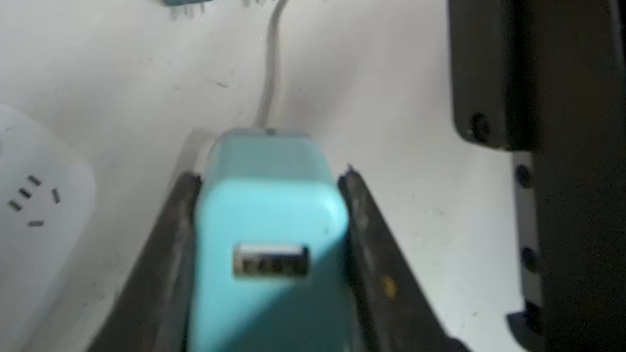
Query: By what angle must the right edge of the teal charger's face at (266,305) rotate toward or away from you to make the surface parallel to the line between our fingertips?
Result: Turn it toward me by 3 degrees
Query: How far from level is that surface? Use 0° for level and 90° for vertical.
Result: 36 degrees
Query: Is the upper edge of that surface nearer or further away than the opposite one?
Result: Nearer
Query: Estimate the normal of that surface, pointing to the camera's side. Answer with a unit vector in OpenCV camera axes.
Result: x=0.15, y=0.35, z=-0.93
